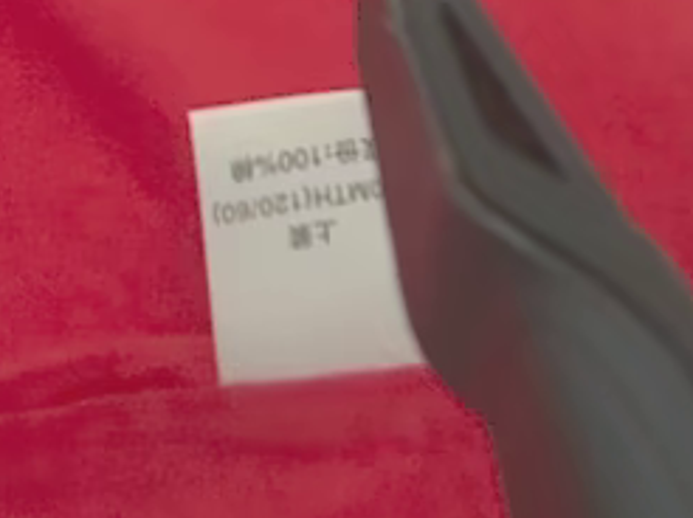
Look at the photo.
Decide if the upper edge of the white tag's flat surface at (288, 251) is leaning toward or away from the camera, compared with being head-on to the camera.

Toward.

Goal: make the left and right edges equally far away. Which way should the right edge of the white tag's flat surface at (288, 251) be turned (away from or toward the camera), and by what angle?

Turn it 7° toward the camera.

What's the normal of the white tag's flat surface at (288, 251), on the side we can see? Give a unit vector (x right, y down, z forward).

(0.16, 0.24, -0.96)

